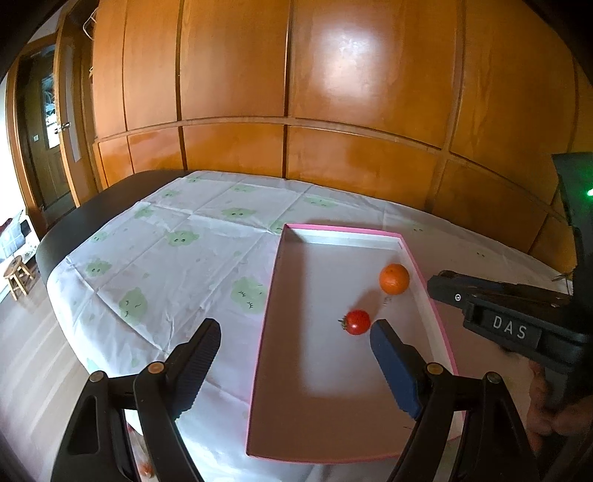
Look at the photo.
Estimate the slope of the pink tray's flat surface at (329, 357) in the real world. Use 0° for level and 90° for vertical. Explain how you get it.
Normal (right, down, forward): x=0.06, y=-0.81, z=-0.59
Up: x=0.04, y=-0.81, z=-0.58
Result: 1°
